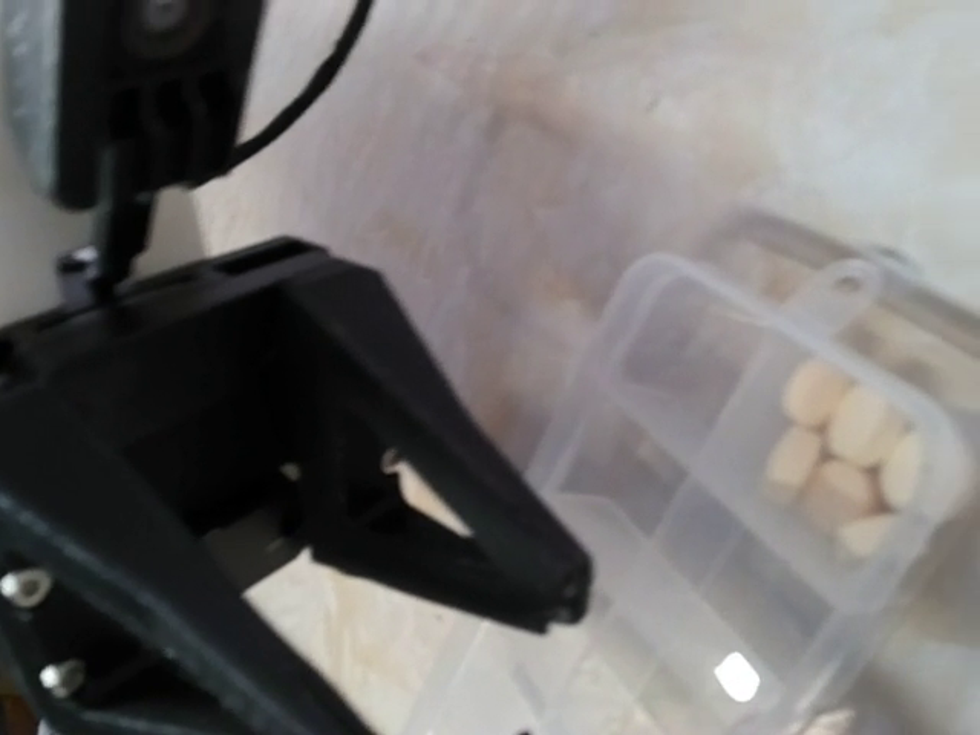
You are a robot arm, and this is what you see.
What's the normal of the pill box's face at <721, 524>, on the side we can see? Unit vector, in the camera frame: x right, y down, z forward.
[-0.82, -0.18, -0.55]
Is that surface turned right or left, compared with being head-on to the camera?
left
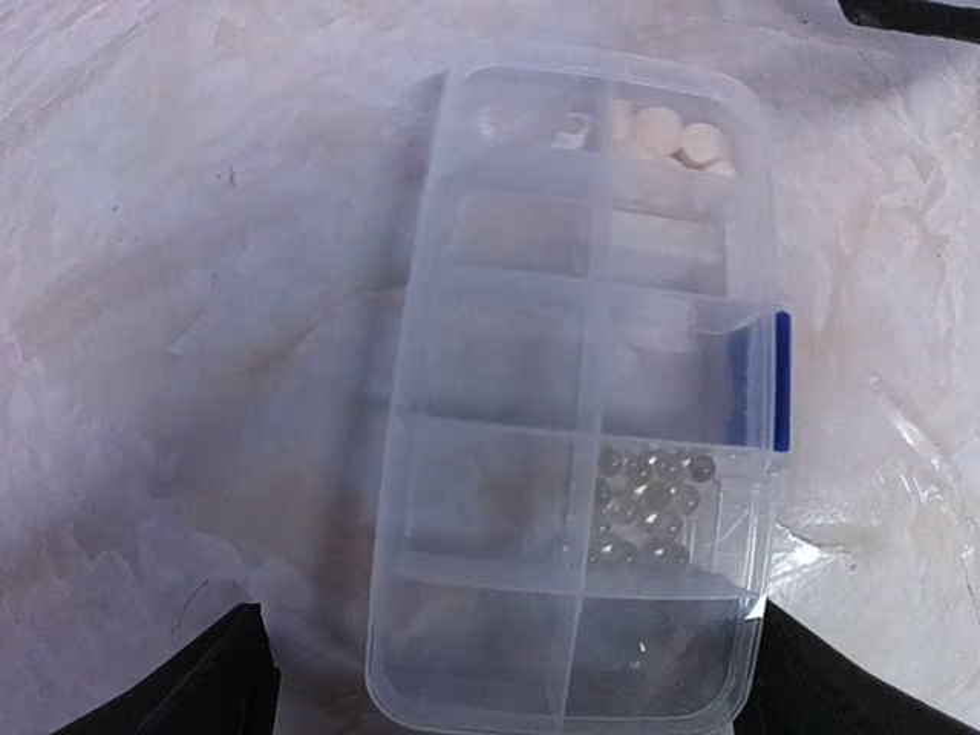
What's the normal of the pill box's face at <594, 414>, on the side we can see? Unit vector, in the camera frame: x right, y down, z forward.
[-0.02, -0.18, -0.98]
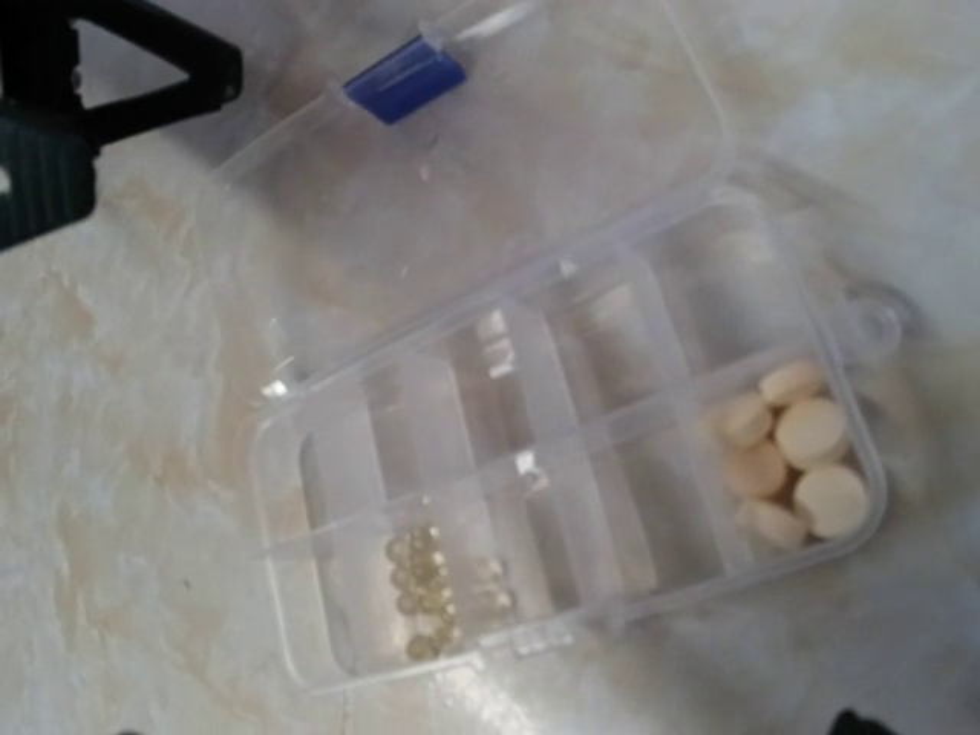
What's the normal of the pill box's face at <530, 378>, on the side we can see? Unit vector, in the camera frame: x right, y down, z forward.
[-0.51, -0.21, -0.84]
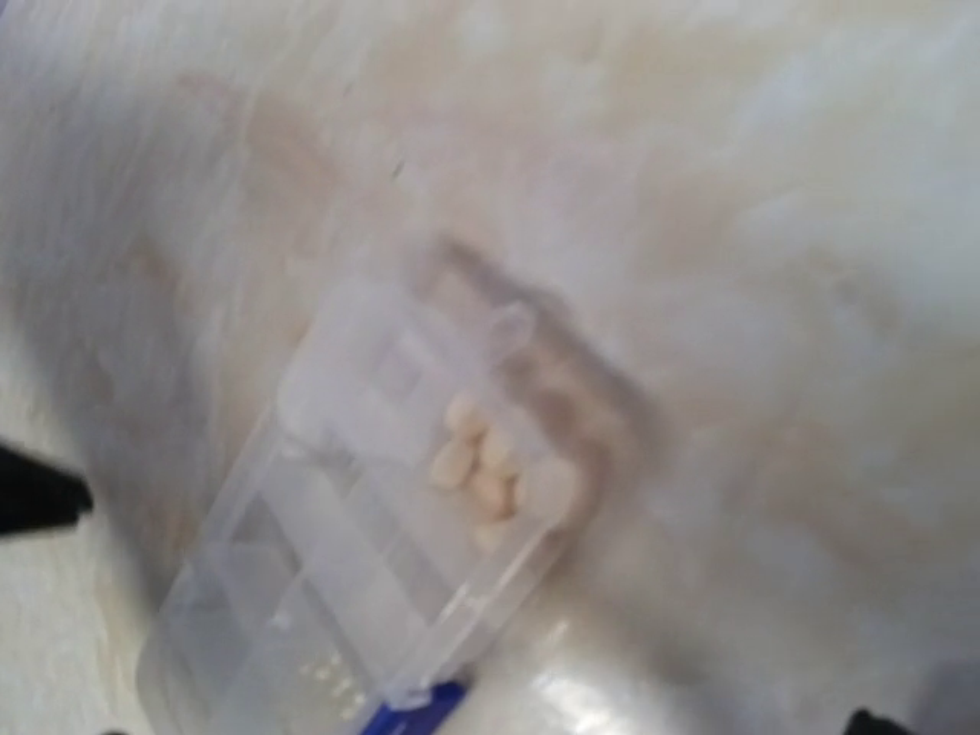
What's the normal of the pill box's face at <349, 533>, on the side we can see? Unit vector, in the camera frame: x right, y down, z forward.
[-0.63, -0.16, -0.76]
